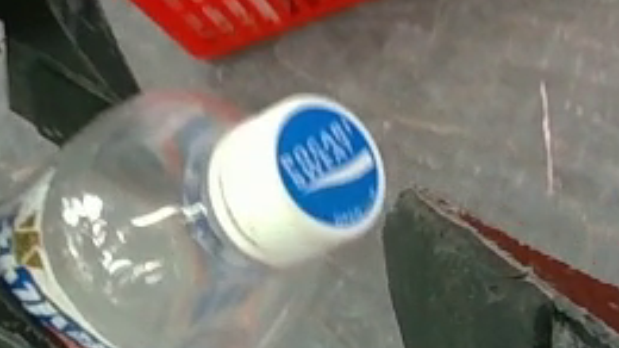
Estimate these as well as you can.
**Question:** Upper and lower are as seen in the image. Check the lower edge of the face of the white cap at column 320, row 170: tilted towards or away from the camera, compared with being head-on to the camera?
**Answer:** Towards the camera.

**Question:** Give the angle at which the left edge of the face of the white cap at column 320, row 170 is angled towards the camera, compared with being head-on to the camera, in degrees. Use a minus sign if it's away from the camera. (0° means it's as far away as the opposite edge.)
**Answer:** 36

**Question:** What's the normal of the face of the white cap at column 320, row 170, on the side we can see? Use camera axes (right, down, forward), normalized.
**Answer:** [0.56, -0.31, -0.77]

